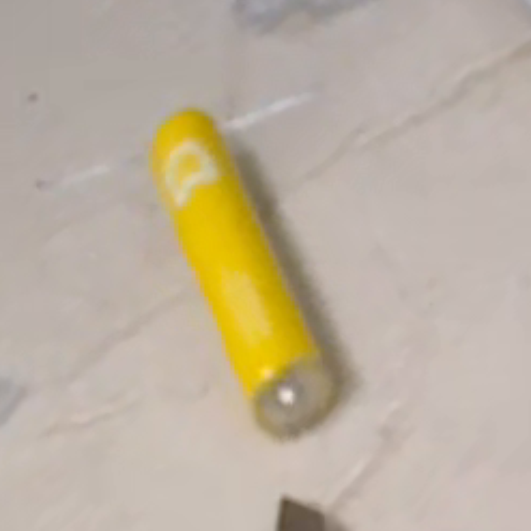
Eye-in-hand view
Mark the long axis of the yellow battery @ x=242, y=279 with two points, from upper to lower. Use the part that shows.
x=170, y=119 and x=308, y=426
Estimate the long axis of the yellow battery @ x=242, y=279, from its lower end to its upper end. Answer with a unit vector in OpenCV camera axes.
(-0.35, -0.62, 0.70)
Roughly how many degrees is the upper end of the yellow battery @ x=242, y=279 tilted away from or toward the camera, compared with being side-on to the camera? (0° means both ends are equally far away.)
45° away
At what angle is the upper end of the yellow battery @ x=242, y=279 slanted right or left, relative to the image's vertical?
24° left
